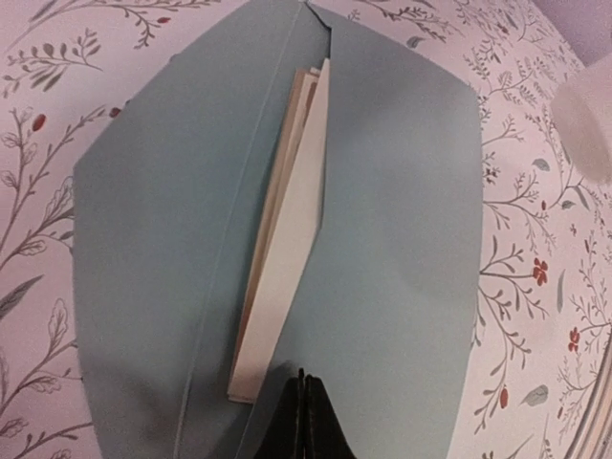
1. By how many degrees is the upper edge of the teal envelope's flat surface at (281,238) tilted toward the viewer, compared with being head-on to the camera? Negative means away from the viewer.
-14
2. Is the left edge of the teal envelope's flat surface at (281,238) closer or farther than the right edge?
closer
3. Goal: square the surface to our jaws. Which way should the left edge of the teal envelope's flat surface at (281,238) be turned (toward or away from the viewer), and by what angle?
turn it away from the viewer by 16 degrees
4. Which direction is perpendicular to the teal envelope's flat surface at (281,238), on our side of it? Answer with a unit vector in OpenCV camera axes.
(0.28, -0.27, -0.92)
